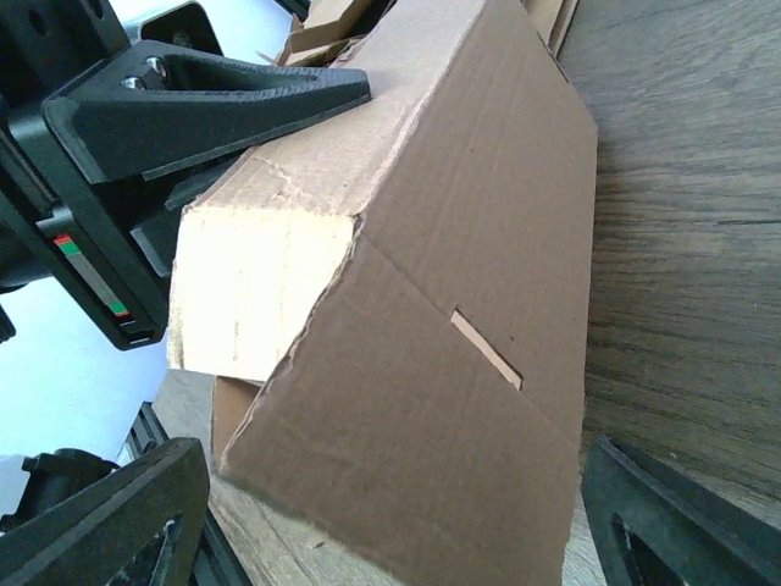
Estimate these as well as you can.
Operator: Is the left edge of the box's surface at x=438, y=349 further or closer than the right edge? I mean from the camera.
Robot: Closer.
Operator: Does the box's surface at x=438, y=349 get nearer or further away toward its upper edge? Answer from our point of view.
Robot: Further away.
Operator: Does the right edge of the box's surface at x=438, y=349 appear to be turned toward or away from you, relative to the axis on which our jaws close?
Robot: Away.
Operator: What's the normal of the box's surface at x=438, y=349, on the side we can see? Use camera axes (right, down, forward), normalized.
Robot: x=0.68, y=-0.26, z=-0.68
